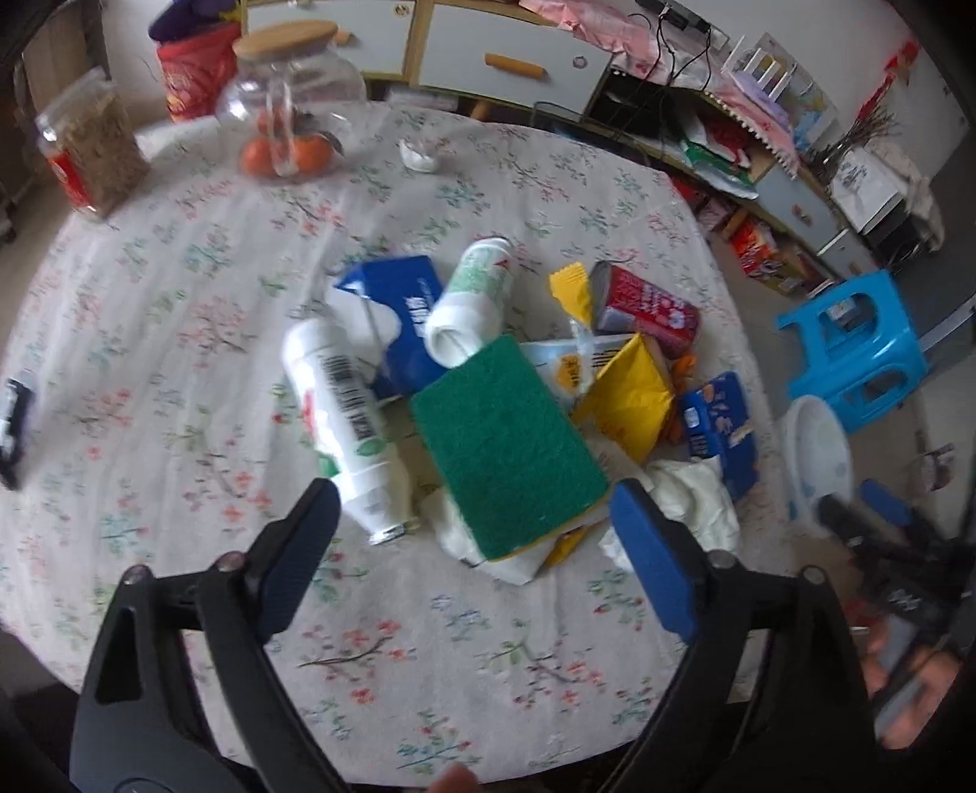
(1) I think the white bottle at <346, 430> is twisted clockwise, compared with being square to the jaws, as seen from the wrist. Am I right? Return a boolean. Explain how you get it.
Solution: Ends: upper <301, 320>; lower <399, 535>
Axis, lower to upper (right, down, forward): (-0.49, -0.86, 0.16)
Fingers: (-0.05, -0.30, 0.95)
Result: false
